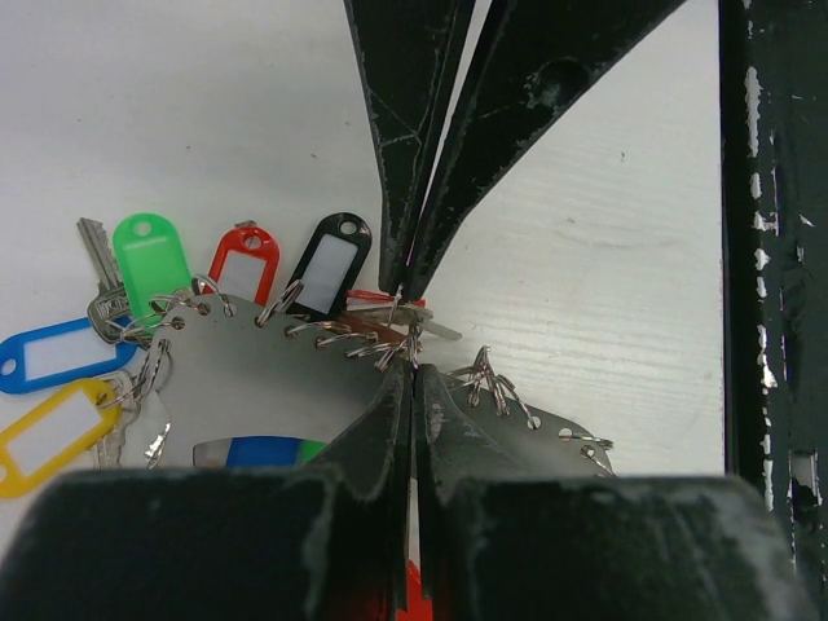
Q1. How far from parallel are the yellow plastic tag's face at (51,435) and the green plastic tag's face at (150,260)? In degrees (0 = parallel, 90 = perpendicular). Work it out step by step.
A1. Normal (right, down, forward): [0.03, -0.24, -0.97]
Other normal: [0.15, -0.31, -0.94]
Result: 8 degrees

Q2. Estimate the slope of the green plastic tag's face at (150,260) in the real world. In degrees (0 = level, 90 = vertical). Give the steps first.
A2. Normal (right, down, forward): [0.15, -0.31, -0.94]
Up: [0.06, -0.26, -0.97]
Result: 6 degrees

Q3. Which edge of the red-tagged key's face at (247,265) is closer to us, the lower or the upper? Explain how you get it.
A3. Normal (right, down, forward): [0.05, -0.24, -0.97]
Result: the lower edge

